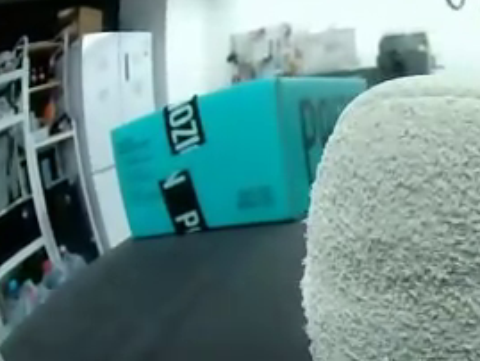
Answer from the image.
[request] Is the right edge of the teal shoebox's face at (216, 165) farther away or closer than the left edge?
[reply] closer
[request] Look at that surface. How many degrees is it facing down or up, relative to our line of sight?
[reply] 15° down
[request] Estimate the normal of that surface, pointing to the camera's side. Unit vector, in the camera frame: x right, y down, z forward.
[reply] [-0.50, 0.25, -0.83]
